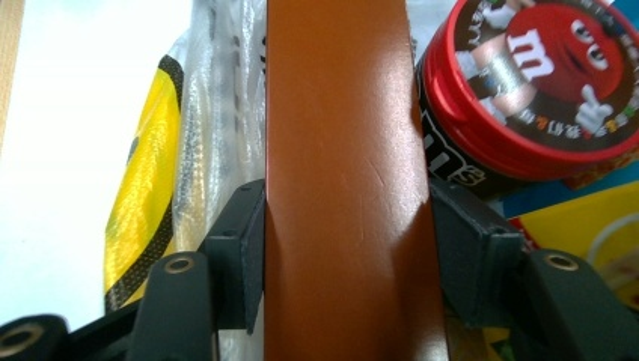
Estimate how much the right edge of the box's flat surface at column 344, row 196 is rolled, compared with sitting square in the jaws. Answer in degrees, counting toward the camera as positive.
0
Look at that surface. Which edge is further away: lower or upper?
upper
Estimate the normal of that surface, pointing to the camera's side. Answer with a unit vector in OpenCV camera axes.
(0.01, -0.21, -0.98)
